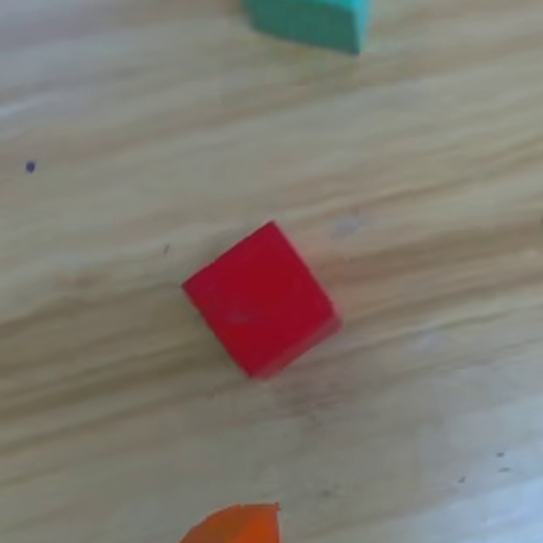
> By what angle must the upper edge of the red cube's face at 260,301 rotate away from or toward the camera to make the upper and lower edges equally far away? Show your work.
Normal (right, down, forward): [-0.14, -0.16, -0.98]
Result: Turn it toward the camera by 7°.
